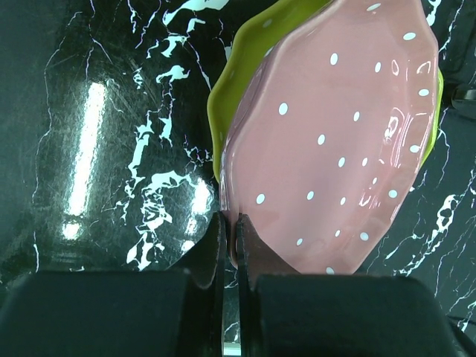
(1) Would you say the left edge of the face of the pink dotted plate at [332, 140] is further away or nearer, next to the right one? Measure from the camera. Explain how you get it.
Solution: Normal (right, down, forward): (0.45, 0.36, -0.82)
Result: Nearer.
